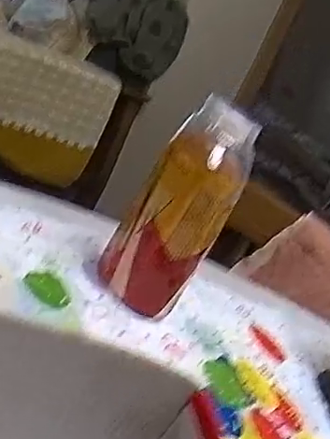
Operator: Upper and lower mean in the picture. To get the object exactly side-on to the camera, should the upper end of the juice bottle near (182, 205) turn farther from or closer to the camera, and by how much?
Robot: Turn it 8 degrees farther from the camera.
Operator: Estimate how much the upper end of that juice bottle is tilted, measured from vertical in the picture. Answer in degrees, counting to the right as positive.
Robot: 31
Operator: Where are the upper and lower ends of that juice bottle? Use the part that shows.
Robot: (238, 108) and (121, 301)
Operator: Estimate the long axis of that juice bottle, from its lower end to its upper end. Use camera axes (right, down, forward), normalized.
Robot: x=0.55, y=-0.82, z=-0.17
